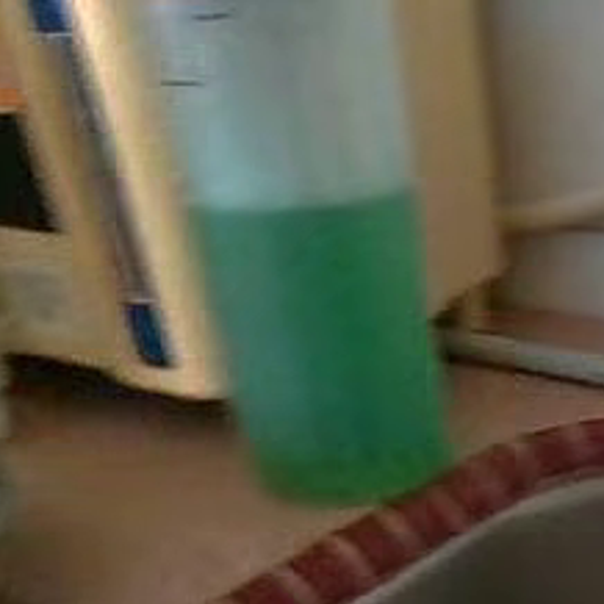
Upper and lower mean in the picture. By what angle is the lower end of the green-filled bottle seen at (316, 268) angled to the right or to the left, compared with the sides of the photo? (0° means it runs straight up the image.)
10° right.
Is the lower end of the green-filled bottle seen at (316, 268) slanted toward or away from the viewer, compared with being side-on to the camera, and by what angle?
13° away.
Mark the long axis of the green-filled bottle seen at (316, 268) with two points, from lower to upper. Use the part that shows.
(355, 500) and (271, 0)
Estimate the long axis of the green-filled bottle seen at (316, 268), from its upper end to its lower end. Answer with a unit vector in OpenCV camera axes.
(0.12, 0.96, 0.23)
